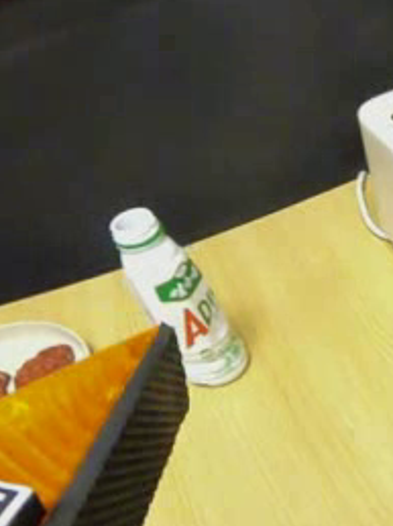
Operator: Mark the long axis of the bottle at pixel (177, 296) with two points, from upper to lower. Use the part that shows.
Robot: (123, 212) and (235, 378)
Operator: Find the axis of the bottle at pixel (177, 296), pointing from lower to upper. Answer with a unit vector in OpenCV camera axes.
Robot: [-0.41, -0.78, -0.47]
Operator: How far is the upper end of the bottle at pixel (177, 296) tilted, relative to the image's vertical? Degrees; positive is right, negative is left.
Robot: -34
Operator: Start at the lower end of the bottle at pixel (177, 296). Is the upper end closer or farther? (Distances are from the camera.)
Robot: closer
